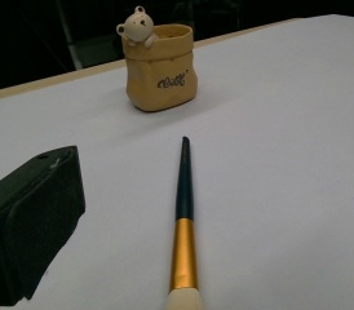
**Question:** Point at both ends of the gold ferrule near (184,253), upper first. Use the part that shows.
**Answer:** (184,218) and (184,289)

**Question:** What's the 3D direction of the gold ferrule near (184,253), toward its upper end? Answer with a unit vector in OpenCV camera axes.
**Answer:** [0.02, -0.64, 0.77]

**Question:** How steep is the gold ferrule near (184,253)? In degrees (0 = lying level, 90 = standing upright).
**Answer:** 2 deg.

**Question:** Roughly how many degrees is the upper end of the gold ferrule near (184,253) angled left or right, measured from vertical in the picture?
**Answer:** 0 deg.

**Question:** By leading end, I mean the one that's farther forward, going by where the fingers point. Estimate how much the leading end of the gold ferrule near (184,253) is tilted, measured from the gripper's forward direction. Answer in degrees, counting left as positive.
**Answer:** 3

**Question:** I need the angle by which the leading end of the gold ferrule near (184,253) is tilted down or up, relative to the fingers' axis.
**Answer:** 22 deg up.

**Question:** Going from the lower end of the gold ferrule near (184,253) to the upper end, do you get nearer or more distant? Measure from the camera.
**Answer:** More distant.

